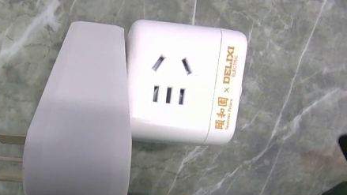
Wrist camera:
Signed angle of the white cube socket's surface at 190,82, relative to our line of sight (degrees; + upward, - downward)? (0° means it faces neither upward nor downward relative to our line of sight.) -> 12
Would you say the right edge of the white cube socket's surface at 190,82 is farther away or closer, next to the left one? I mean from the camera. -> farther away
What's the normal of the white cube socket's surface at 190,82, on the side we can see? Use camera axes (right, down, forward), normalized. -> (0.28, -0.16, -0.95)
